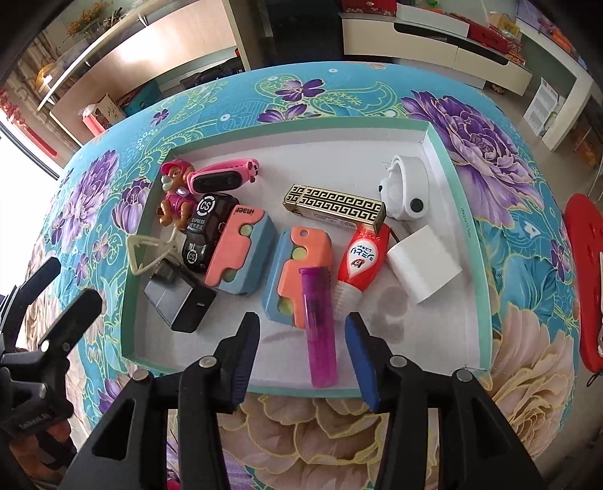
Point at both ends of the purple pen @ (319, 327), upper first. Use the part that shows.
(313, 266) and (325, 387)
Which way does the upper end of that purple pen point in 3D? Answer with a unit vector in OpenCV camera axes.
x=-0.11, y=-0.99, z=0.02
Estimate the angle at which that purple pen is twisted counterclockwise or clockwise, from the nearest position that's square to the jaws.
CCW by 6 degrees
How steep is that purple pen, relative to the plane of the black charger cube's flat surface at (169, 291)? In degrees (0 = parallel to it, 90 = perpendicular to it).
24 degrees
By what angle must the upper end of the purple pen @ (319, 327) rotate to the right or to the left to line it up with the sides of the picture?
turn it right by 5 degrees
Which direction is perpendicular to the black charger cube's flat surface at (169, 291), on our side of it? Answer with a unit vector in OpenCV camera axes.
x=-0.25, y=-0.40, z=-0.88
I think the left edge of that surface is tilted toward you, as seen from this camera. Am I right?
no
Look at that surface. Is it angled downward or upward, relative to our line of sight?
up
